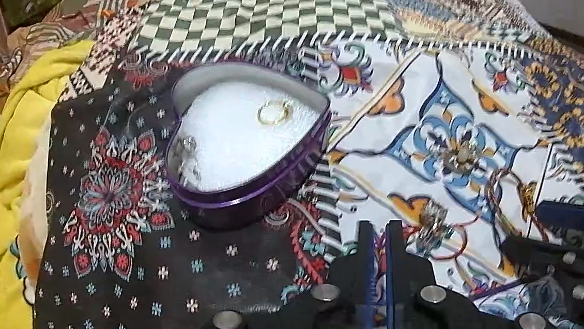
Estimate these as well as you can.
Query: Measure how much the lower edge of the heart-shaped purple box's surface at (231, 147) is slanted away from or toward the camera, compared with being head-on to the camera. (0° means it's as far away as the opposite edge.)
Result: Toward by 39°
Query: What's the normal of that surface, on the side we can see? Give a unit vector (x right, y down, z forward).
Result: [-0.05, -0.58, -0.81]
